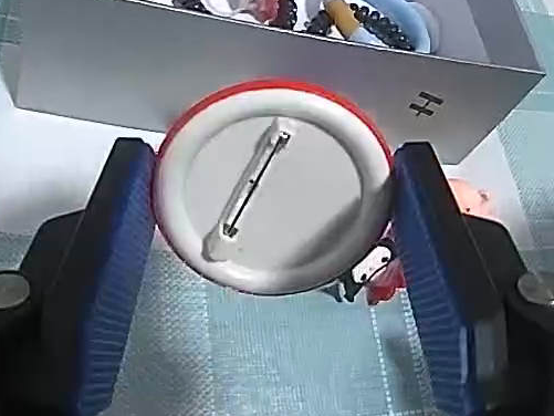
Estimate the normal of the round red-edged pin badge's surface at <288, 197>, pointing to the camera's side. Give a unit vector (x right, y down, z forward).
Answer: x=0.09, y=0.35, z=-0.93
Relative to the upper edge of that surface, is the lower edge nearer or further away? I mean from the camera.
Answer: Further away
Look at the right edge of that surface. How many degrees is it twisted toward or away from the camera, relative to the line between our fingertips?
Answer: 3 deg away
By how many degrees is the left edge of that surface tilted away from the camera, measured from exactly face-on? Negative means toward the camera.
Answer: -6
